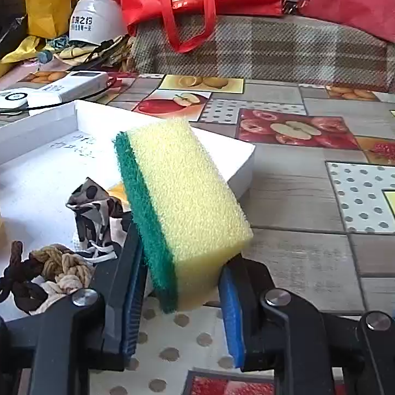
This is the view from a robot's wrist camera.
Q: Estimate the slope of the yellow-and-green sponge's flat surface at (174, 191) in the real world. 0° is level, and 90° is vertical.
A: 16 degrees.
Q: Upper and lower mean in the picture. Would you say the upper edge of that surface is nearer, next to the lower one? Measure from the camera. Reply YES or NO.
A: NO
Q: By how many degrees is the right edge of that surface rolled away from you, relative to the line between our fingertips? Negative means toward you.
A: 0
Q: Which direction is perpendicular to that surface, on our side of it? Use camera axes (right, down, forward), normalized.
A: x=0.05, y=-0.62, z=-0.78
